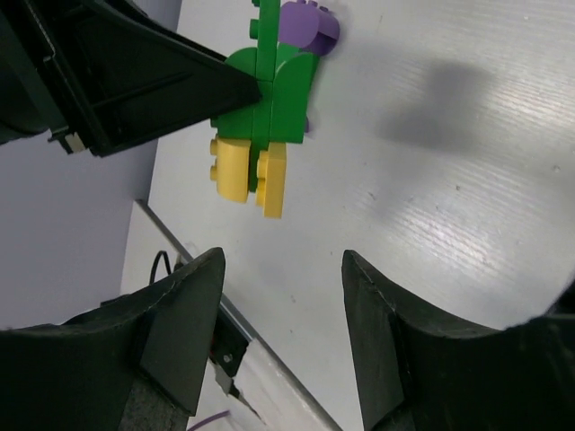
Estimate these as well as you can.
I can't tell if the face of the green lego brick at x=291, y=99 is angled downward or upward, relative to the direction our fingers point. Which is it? up
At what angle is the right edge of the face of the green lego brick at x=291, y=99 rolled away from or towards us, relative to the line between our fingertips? away by 5°
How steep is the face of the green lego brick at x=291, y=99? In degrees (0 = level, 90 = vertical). 51°
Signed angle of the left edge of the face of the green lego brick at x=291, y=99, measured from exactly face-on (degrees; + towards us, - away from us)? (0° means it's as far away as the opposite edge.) 4
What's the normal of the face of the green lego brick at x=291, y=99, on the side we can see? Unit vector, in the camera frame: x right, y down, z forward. (0.06, 0.37, -0.93)
